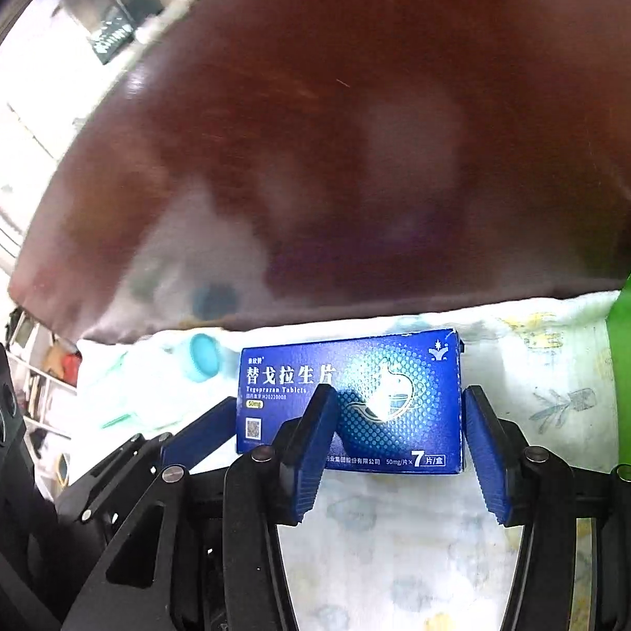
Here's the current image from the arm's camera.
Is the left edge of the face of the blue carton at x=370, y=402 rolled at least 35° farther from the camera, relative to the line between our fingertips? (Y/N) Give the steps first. Normal (right, down, forward): (-0.48, -0.27, -0.83)
Line between the fingertips: (0.97, 0.00, -0.26)
Result: N
